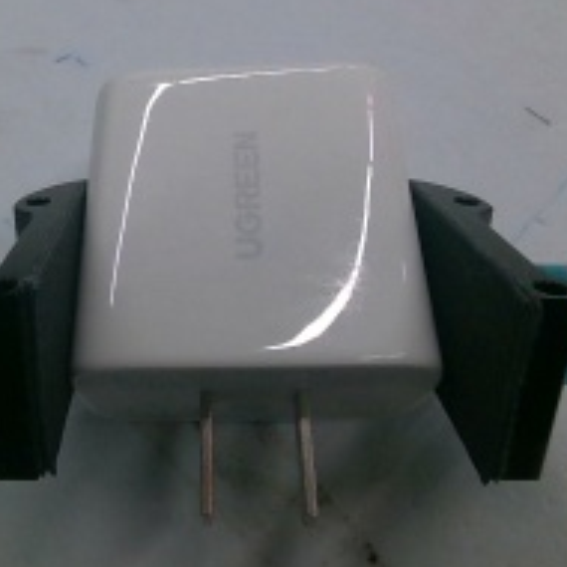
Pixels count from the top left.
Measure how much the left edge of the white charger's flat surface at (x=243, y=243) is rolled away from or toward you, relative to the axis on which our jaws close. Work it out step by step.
Normal (right, down, forward): x=0.09, y=-0.40, z=-0.91
Line between the fingertips: x=0.99, y=0.00, z=0.14
Result: 2 degrees away from me
